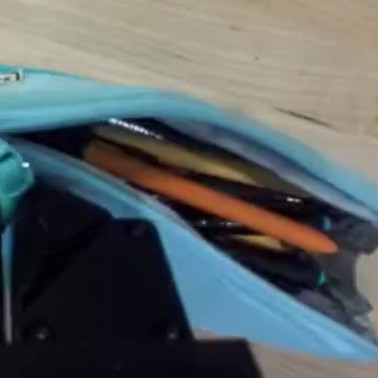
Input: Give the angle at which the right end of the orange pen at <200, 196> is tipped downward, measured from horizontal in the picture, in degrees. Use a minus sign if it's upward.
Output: 21
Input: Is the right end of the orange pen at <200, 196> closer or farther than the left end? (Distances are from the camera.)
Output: farther
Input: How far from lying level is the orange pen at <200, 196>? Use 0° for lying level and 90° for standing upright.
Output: 1 degree
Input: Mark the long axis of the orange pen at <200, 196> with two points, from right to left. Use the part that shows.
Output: <337, 249> and <83, 151>
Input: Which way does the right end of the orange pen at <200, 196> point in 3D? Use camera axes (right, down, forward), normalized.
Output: x=0.88, y=0.35, z=0.32
